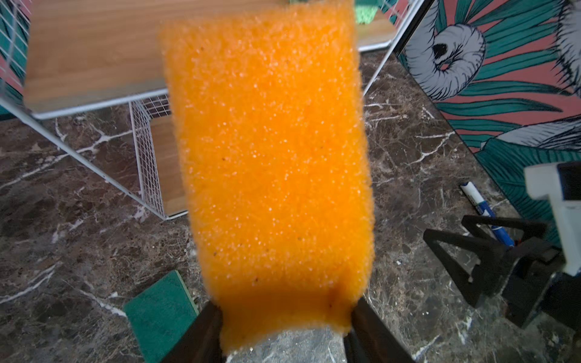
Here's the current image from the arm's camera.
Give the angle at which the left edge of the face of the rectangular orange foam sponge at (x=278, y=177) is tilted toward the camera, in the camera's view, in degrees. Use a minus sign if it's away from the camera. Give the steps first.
Normal (right, down, forward): [0.11, 0.10, -0.99]
Result: 3
